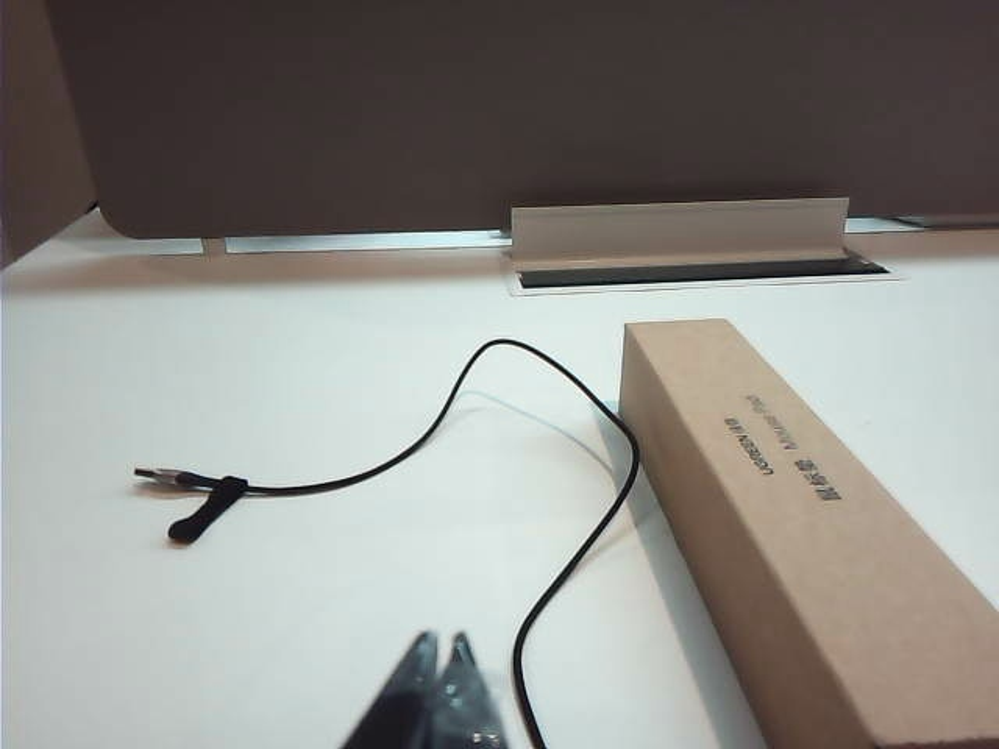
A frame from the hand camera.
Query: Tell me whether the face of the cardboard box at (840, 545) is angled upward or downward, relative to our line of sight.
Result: up
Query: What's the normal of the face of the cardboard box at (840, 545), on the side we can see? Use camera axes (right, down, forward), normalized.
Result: (-0.03, -0.89, -0.46)
